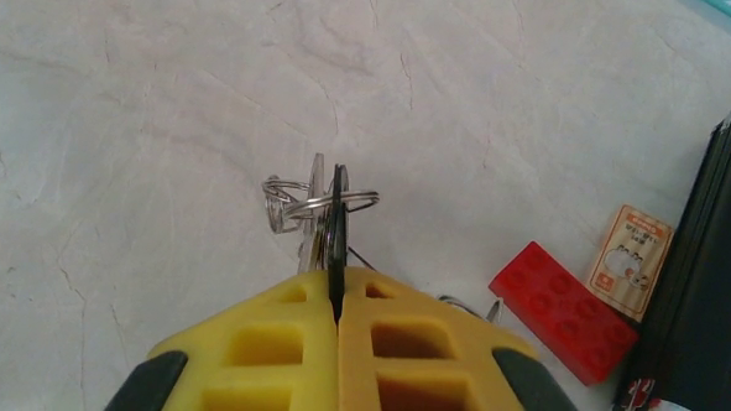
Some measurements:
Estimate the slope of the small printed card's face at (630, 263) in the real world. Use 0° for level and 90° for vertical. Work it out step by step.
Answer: Normal (right, down, forward): (-0.03, -0.40, -0.92)
Up: (0.00, -0.39, -0.92)
Result: 2°
